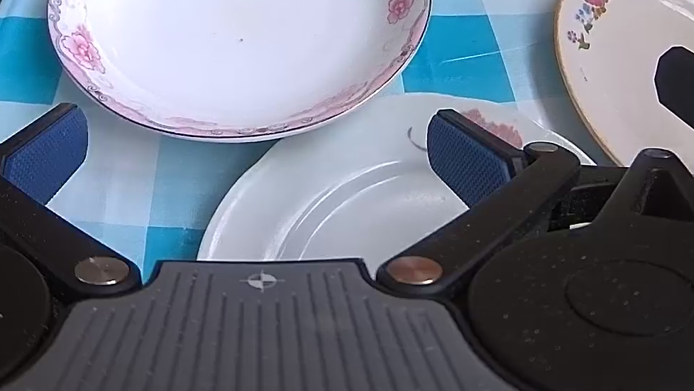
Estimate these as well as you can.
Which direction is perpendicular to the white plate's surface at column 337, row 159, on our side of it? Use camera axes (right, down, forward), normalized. x=0.23, y=-0.19, z=-0.95
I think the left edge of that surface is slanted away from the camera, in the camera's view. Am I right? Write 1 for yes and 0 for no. 0
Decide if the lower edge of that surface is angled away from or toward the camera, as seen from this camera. toward
